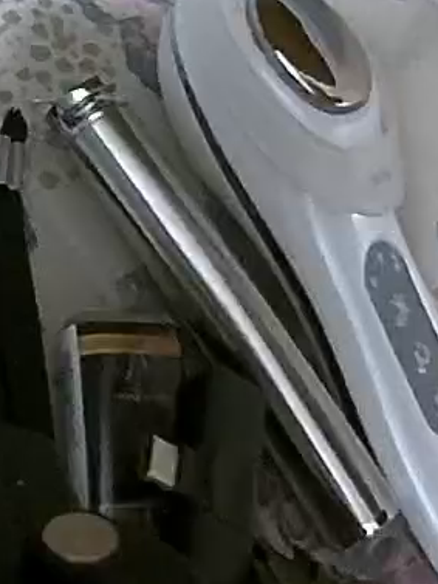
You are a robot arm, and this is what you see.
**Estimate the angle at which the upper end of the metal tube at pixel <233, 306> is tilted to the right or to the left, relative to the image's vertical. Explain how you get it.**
Ends: upper <67, 91>; lower <386, 525>
Result: left by 36°

